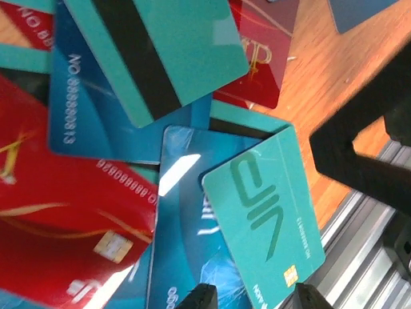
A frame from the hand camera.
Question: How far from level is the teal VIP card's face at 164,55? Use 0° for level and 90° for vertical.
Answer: 2°

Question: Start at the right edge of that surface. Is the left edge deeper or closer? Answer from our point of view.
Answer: closer

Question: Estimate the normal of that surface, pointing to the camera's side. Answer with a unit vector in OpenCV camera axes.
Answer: (0.45, 0.10, -0.89)

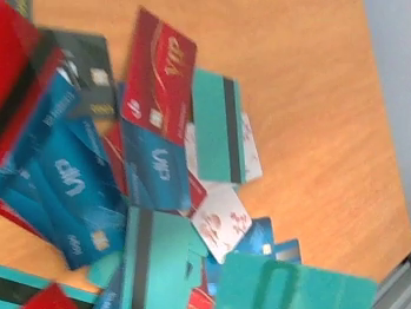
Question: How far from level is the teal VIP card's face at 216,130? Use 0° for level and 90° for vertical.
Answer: 3°

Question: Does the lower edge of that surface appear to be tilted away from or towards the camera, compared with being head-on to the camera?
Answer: towards the camera

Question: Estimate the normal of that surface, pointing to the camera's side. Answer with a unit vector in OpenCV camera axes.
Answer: (0.70, -0.22, -0.68)

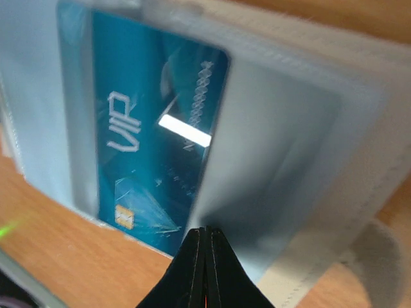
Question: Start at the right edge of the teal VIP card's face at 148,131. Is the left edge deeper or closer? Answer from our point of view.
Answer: deeper

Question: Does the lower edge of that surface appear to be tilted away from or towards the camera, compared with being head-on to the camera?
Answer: away from the camera

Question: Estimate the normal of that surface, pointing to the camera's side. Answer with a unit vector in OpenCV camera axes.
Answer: (-0.37, 0.45, -0.81)

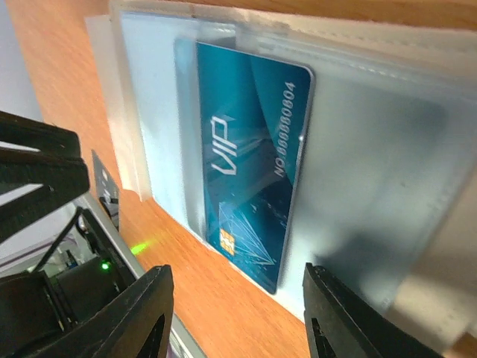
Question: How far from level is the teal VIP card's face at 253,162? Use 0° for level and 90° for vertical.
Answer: 3°

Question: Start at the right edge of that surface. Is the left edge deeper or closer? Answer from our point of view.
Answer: deeper

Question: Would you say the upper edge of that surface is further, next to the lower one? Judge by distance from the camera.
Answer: no

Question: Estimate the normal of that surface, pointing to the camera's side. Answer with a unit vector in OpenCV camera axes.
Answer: (-0.70, 0.38, -0.61)

